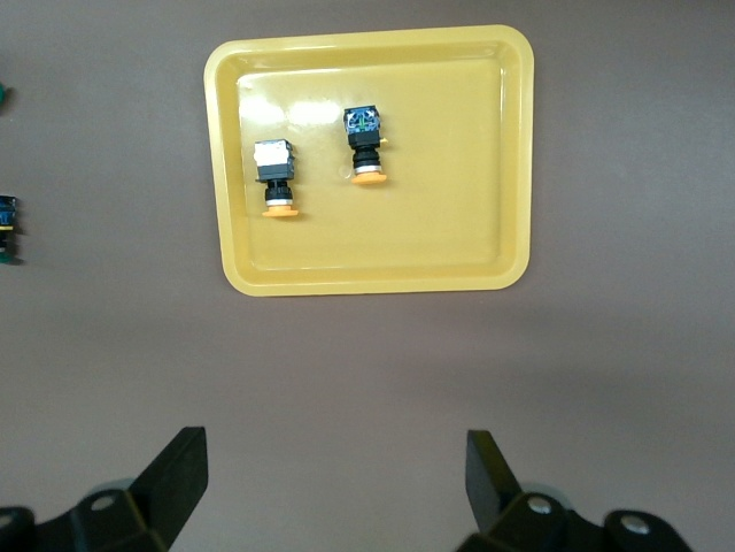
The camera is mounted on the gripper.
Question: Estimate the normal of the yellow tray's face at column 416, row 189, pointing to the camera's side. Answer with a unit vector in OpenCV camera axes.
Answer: x=-0.05, y=0.19, z=-0.98

